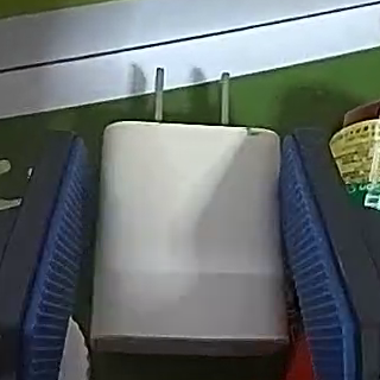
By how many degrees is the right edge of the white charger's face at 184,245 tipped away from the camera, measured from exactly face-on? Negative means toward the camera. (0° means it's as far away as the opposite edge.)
4

